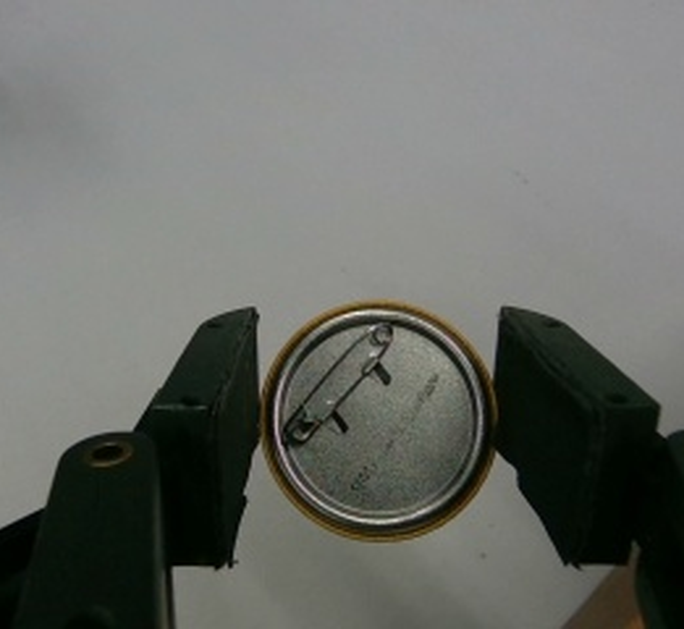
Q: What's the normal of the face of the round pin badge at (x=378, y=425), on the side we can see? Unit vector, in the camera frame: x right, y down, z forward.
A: [0.01, -0.37, -0.93]
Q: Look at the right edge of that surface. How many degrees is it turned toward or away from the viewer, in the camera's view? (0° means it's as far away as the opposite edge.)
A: away from the viewer by 4 degrees
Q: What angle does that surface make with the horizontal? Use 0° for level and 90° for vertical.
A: 11 degrees
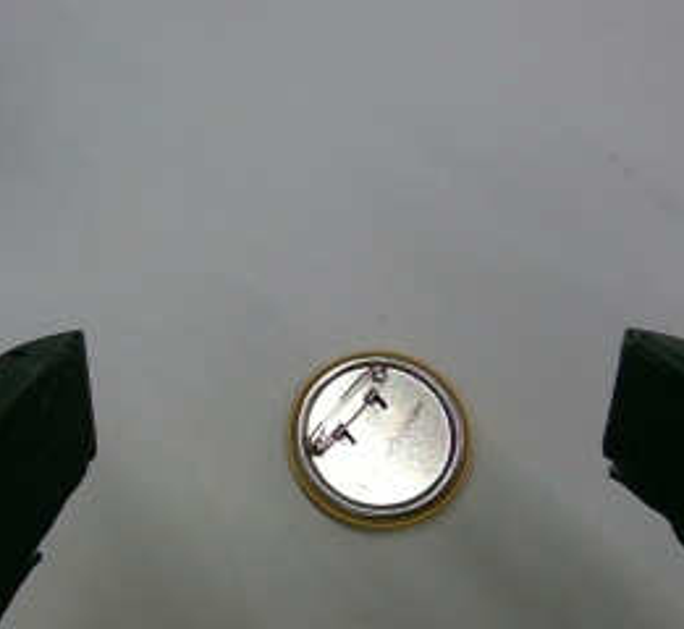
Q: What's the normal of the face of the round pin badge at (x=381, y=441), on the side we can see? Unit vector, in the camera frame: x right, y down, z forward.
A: [0.01, -0.51, -0.86]
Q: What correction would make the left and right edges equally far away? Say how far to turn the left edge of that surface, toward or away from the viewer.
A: turn it away from the viewer by 4 degrees
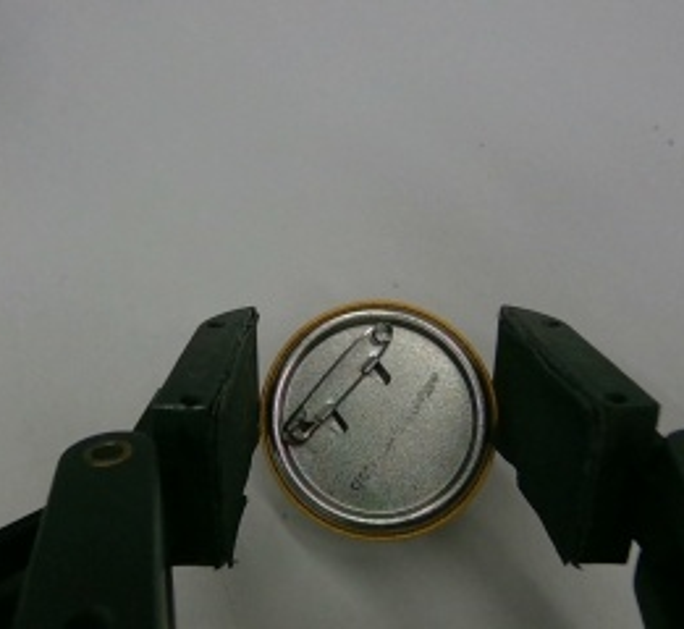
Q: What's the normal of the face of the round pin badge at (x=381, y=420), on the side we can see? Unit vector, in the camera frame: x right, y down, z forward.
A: [-0.04, -0.28, -0.96]
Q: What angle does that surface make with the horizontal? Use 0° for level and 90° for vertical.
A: 12 degrees
